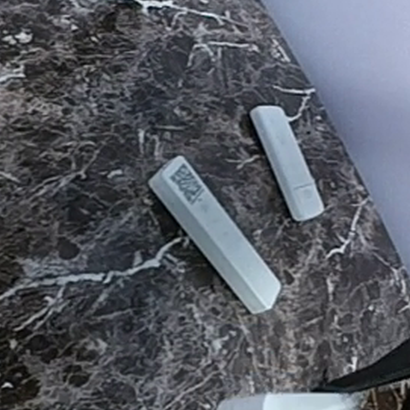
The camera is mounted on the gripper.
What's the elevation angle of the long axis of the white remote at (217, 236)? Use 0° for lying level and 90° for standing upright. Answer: 0°
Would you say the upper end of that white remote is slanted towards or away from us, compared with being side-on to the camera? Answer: towards
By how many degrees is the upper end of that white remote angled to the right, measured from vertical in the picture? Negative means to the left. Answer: -37
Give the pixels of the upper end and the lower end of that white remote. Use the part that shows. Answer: (164, 165) and (271, 307)
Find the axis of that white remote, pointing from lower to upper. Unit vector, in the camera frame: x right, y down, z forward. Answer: [-0.59, -0.78, -0.21]
